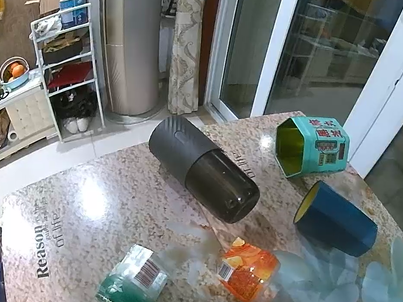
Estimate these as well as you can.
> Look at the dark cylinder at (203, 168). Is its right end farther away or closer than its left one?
closer
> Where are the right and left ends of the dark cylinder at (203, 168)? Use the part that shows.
(247, 213) and (158, 124)
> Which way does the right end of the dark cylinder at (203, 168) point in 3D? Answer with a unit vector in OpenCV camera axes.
(0.65, 0.63, -0.42)
